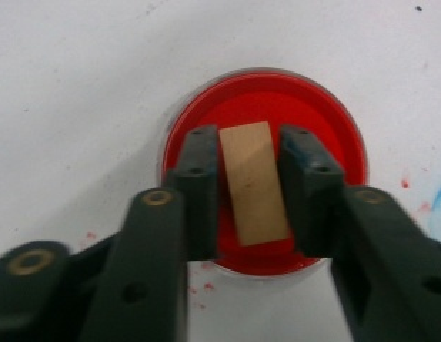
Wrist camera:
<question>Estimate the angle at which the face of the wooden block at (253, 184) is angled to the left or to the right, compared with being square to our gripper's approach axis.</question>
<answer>0 degrees</answer>
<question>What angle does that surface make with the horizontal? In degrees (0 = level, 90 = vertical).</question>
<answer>3 degrees</answer>
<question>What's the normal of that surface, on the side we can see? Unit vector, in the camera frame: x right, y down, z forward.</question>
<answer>x=-0.04, y=-0.01, z=-1.00</answer>
